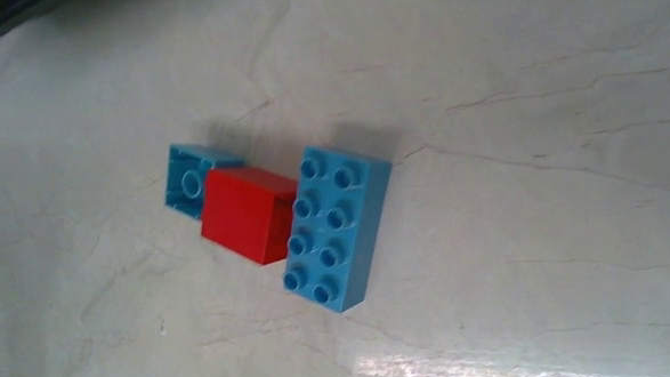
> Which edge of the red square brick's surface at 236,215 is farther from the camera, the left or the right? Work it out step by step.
Normal (right, down, forward): [-0.55, 0.05, -0.84]
Result: Left
